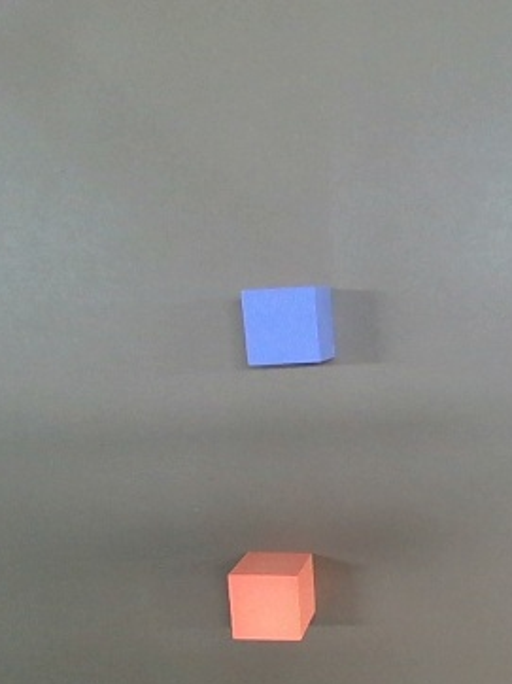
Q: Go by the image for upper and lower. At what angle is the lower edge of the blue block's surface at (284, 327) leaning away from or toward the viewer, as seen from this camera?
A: away from the viewer by 4 degrees
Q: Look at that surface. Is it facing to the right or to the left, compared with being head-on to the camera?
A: to the left
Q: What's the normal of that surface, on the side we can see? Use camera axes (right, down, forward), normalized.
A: x=-0.29, y=0.09, z=-0.95
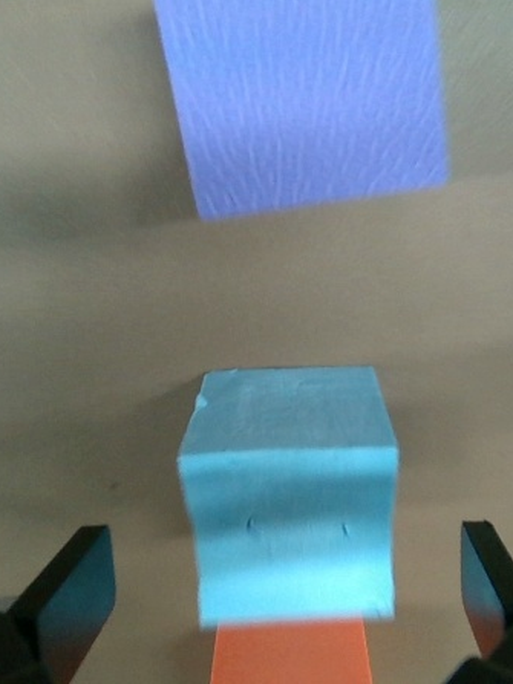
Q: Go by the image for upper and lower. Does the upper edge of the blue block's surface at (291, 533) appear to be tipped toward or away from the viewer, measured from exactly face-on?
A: toward the viewer
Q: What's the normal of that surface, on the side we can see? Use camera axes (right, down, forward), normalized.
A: x=-0.06, y=0.33, z=-0.94
